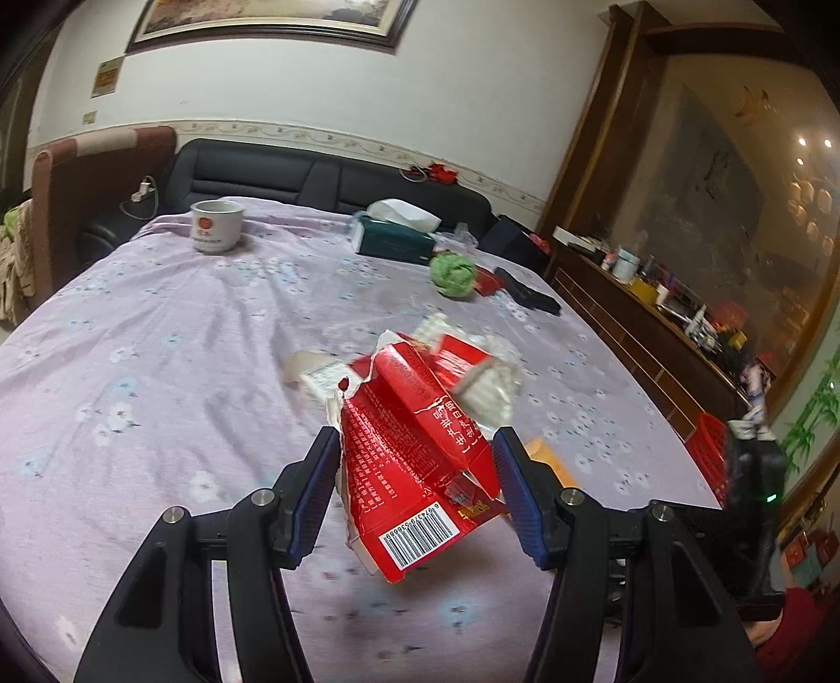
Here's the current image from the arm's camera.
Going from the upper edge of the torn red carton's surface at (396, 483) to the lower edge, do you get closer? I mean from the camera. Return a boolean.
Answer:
true
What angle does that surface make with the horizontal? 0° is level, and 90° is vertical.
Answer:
35 degrees
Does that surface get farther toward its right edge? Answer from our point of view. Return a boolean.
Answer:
false
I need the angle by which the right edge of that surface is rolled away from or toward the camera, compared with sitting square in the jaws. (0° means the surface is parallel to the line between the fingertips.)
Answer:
toward the camera by 7 degrees
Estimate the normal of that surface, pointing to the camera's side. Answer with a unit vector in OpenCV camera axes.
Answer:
(-0.11, -0.54, -0.83)
